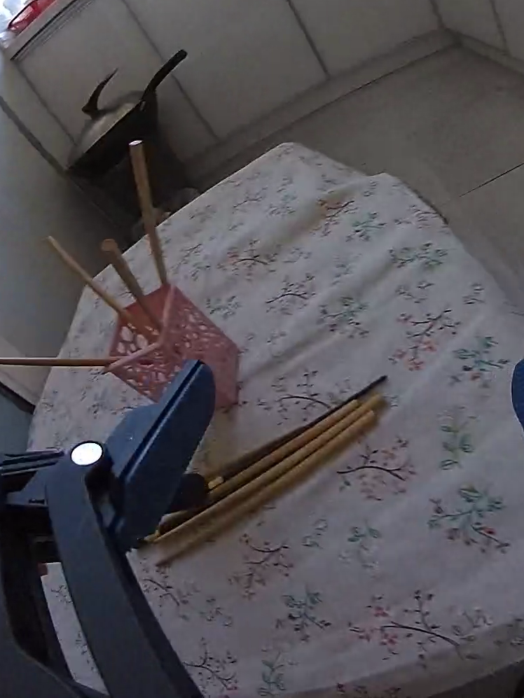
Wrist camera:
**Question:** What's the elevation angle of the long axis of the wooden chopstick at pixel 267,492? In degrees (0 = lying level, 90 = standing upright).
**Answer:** 1 deg

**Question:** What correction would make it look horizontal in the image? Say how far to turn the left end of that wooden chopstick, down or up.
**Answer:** turn it 33 deg up

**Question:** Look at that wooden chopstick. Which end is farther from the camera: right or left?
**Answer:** the left end

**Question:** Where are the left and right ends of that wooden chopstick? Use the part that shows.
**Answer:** 153,559 and 377,415

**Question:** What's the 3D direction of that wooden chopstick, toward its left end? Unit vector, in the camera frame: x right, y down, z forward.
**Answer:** x=-0.77, y=0.60, z=0.22

